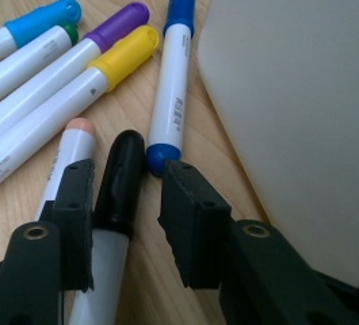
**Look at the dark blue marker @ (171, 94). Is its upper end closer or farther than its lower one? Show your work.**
Ends: upper (183, 0); lower (160, 177)
Axis, lower to upper (right, down, forward): x=0.08, y=-0.86, z=0.50
Result: farther

